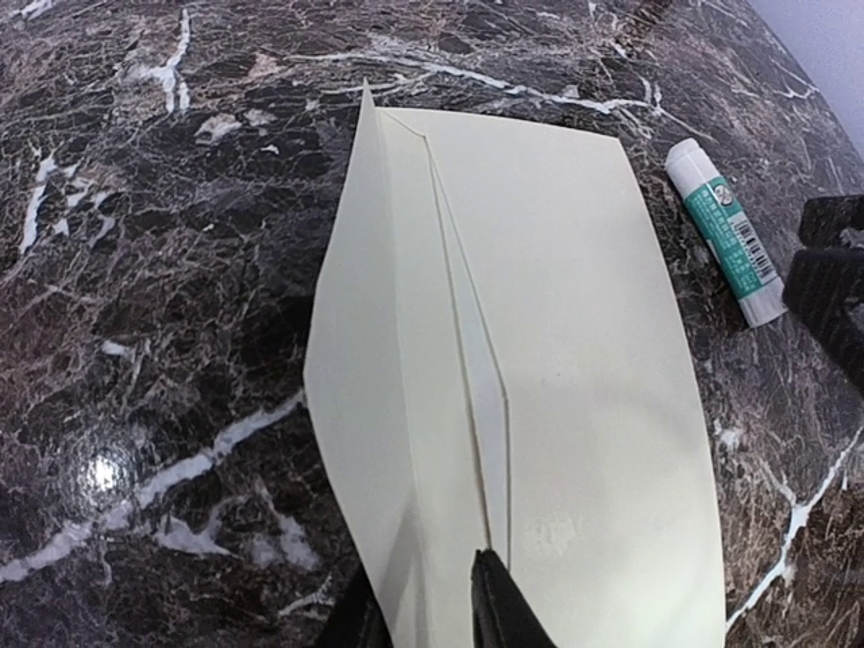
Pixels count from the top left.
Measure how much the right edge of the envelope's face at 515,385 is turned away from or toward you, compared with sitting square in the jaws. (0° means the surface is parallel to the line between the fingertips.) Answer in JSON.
{"direction": "away", "degrees": 15}

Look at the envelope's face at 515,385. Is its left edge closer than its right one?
yes

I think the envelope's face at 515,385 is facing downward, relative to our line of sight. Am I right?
no

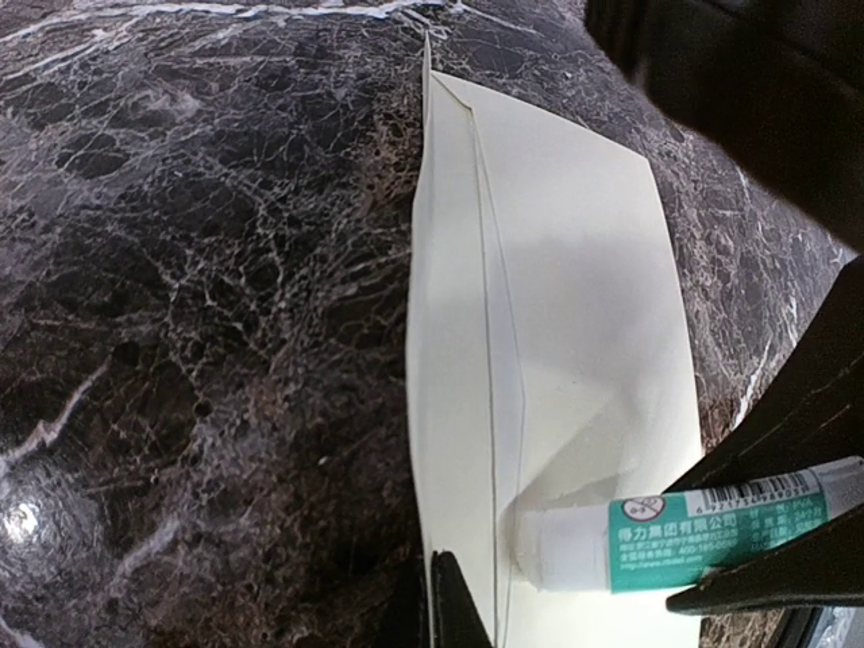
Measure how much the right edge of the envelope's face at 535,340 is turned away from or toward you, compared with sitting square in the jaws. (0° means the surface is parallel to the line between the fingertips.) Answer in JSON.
{"direction": "away", "degrees": 24}

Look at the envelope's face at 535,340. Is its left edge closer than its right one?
yes

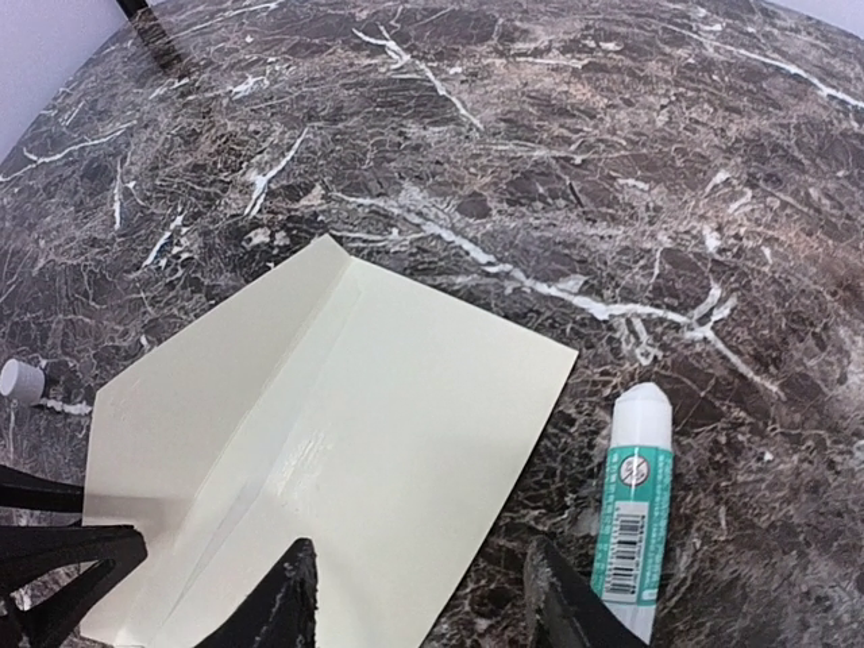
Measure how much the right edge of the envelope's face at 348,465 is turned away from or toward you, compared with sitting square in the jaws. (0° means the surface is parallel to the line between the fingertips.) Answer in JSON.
{"direction": "toward", "degrees": 9}

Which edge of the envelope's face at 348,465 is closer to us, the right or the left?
right

